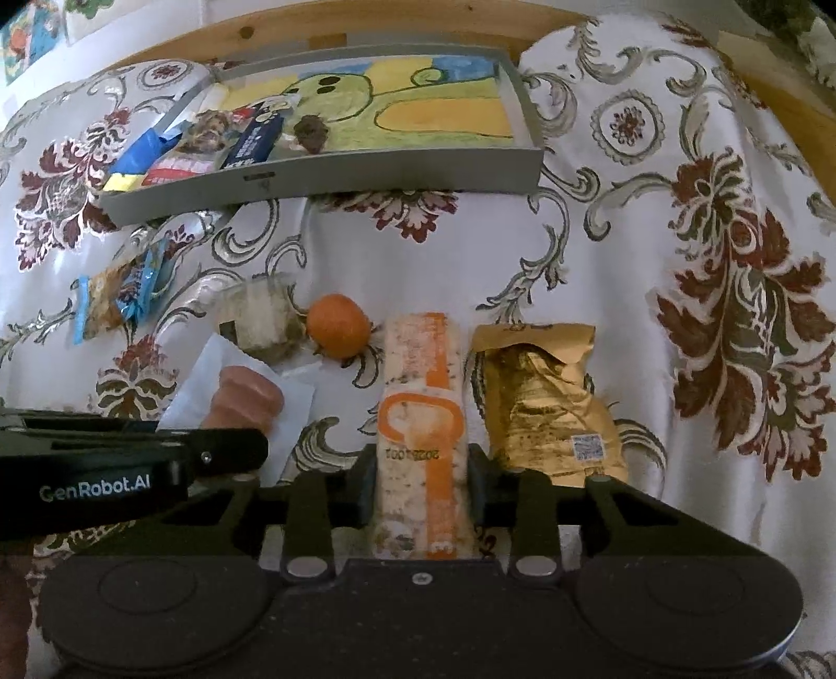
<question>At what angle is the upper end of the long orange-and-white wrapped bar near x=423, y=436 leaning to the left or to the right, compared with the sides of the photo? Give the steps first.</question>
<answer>Ends: upper x=424, y=312; lower x=422, y=558
Result: 0°.</answer>
